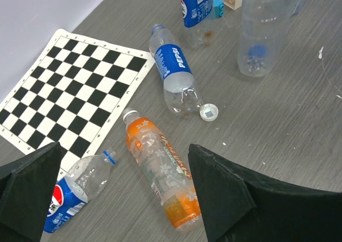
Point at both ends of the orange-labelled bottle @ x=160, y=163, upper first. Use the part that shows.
x=129, y=107 and x=195, y=228
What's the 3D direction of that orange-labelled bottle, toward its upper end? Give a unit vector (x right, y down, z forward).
(-0.48, -0.74, 0.47)
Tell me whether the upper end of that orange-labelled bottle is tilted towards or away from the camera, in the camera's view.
away
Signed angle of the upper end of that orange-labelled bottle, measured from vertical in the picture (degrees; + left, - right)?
28
